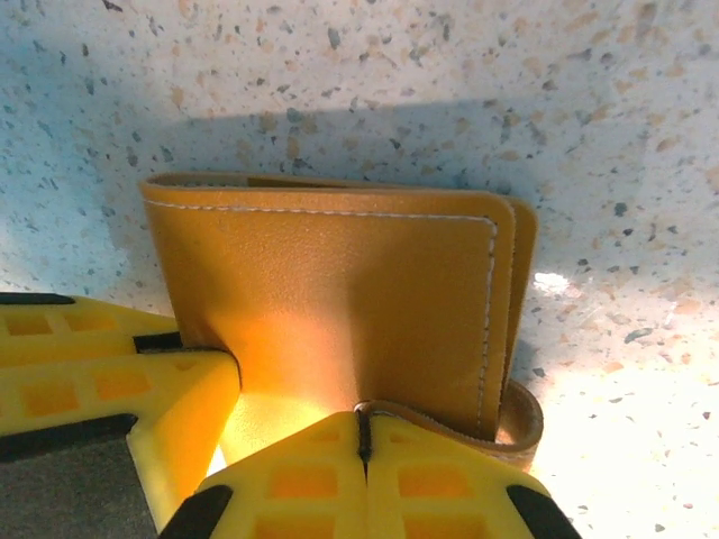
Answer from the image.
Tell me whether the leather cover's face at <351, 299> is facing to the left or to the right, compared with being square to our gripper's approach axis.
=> To the left.
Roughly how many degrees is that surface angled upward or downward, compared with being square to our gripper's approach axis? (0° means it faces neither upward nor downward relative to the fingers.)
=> Downward by 4 degrees.
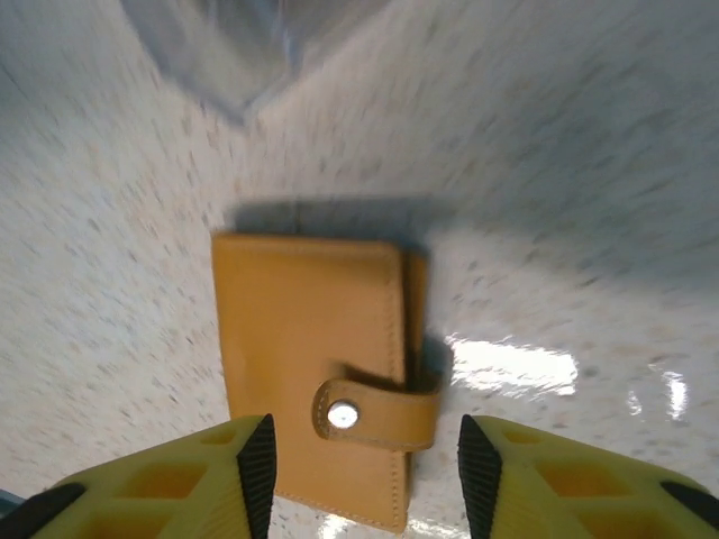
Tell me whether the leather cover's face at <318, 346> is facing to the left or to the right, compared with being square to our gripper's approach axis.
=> To the left.
